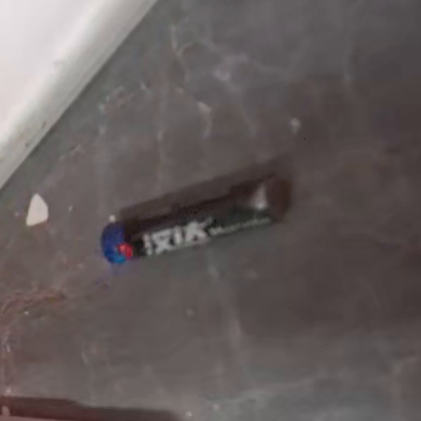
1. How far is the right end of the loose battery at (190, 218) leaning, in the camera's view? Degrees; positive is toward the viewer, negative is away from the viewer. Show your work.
Ends: right (292, 186); left (101, 246)
Axis, left to right (right, down, forward): [0.89, -0.20, -0.41]
Result: 26
